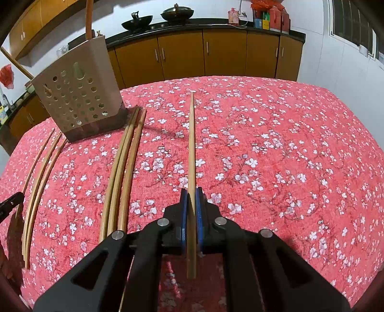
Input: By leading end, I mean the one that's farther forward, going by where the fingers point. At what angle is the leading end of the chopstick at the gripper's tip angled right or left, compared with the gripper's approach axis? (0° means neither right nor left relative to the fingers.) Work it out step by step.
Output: Ends: upper (192, 92); lower (191, 278)
Axis, lower to upper (right, down, forward): x=0.00, y=-0.75, z=0.67
Fingers: x=0.00, y=-0.26, z=0.97
Result: 0 deg
